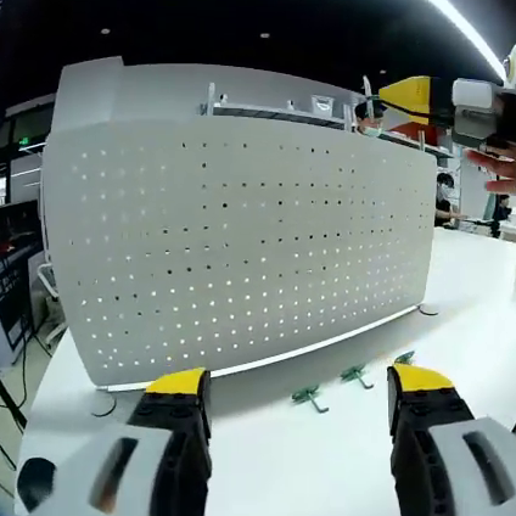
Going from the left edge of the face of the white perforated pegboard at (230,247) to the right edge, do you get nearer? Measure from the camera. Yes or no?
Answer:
No.
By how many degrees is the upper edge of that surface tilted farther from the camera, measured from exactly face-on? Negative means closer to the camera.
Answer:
-12
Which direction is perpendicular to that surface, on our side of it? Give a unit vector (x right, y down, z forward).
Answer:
(0.35, 0.24, -0.91)
